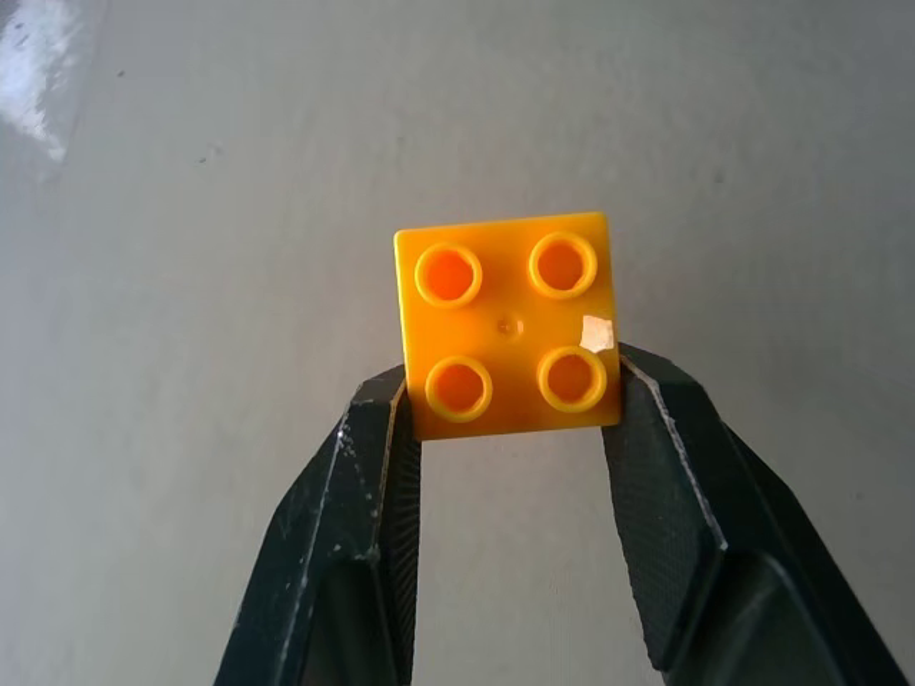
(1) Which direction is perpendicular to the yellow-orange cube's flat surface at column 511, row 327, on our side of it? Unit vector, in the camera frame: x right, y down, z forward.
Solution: (-0.03, -0.07, -1.00)
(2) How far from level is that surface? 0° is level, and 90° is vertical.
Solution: 7 deg
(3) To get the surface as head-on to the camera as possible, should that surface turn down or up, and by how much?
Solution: turn it down by 6 deg
